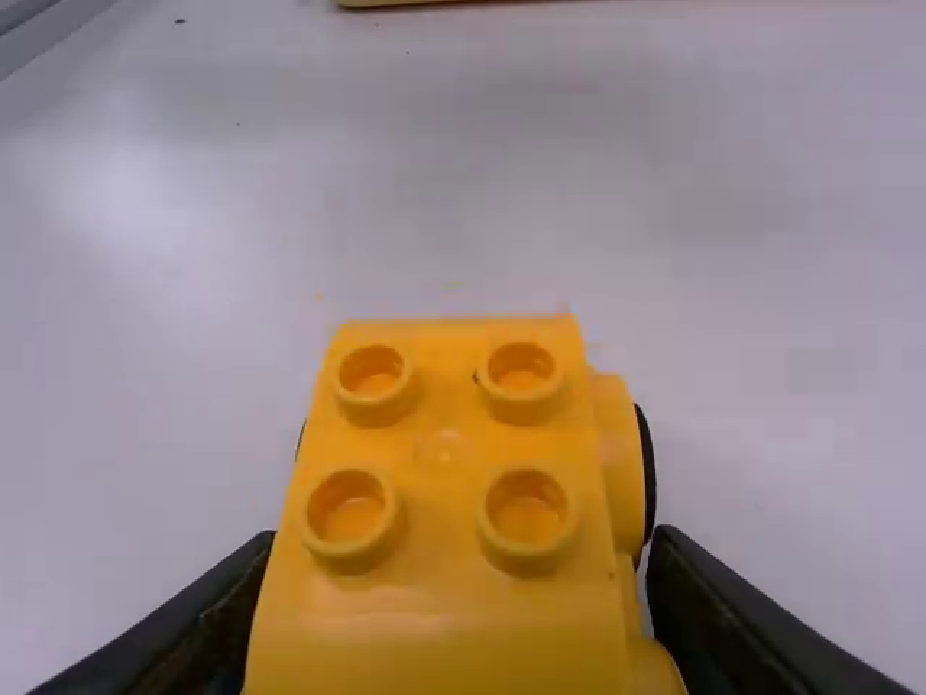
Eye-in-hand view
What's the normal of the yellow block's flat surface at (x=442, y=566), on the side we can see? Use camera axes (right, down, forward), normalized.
(-0.09, -0.61, -0.78)
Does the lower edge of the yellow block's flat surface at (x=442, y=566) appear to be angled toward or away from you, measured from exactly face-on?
Toward
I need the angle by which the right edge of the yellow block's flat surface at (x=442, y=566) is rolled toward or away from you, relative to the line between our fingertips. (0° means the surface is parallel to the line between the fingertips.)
Toward by 4 degrees
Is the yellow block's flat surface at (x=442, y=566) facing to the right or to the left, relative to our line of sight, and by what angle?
Left by 7 degrees
